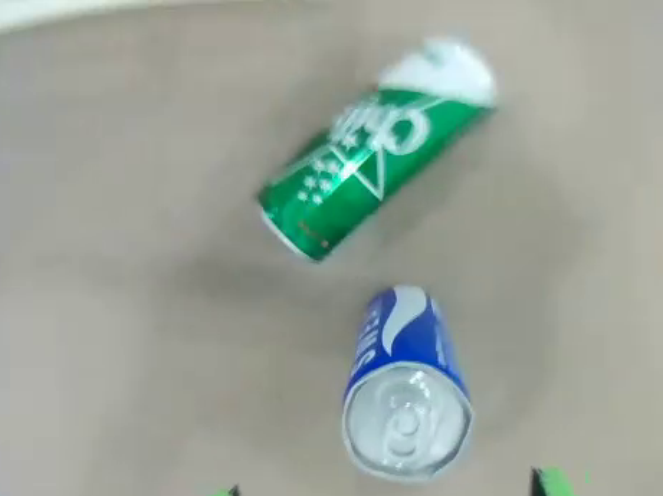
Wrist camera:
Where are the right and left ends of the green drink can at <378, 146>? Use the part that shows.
<479, 57> and <282, 240>

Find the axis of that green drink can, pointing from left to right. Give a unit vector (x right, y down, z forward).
[0.71, -0.68, -0.18]

